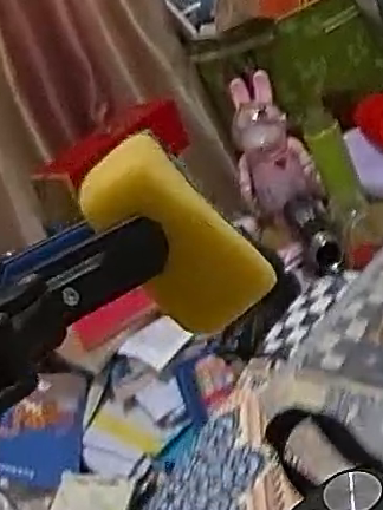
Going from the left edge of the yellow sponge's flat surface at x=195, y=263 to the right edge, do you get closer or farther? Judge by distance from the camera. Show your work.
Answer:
Normal (right, down, forward): (0.13, 0.40, -0.91)
Result: Farther.
